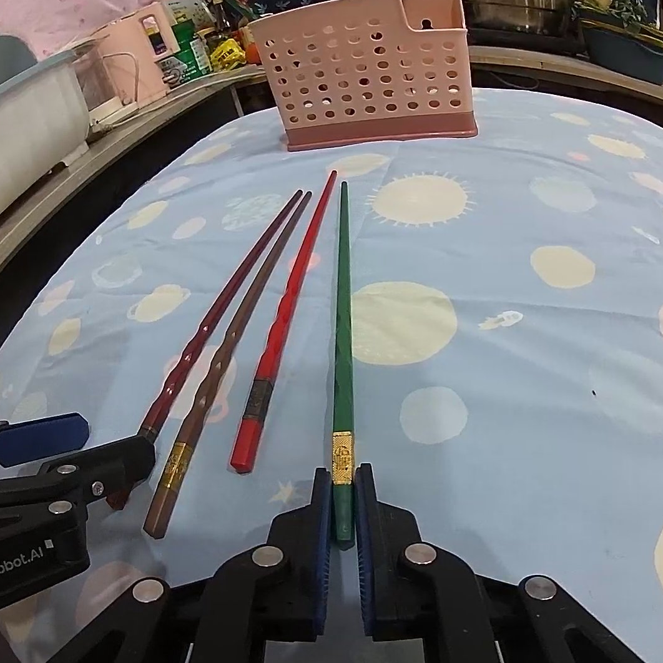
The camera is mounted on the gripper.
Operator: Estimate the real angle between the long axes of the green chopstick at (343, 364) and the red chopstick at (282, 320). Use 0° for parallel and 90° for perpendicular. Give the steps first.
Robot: Ends: upper (344, 181); lower (342, 547)
Axis, lower to upper (right, down, forward): [0.02, -0.72, 0.70]
Other ends: upper (334, 170); lower (239, 472)
Other axis, lower to upper: [0.15, -0.74, 0.66]
Result: 7°.
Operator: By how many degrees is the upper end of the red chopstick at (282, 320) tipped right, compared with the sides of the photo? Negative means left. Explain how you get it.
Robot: Ends: upper (334, 170); lower (239, 472)
Result: 18
